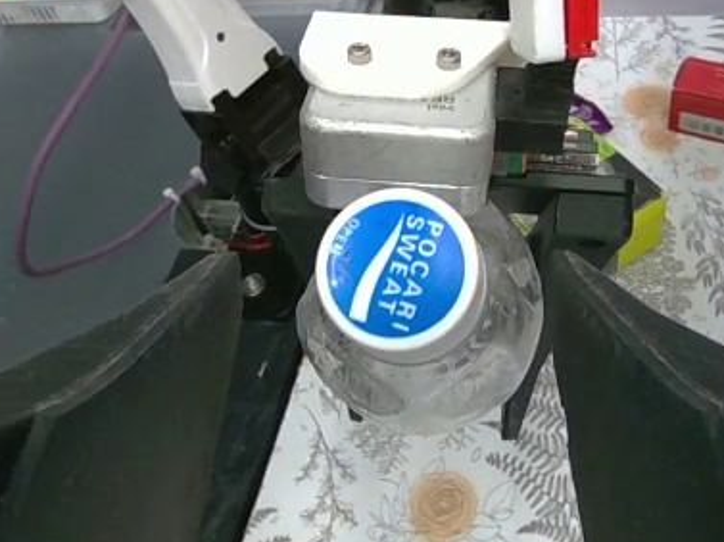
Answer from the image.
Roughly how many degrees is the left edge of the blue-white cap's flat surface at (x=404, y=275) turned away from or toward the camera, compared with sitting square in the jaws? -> 9 degrees away from the camera.
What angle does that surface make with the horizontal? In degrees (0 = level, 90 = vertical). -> 20 degrees.
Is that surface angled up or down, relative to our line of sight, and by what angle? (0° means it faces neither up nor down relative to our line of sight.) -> 15 degrees up.
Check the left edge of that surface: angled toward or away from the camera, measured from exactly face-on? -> Away from the camera.
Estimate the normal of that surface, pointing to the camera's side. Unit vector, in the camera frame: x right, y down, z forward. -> [-0.20, -0.26, -0.95]
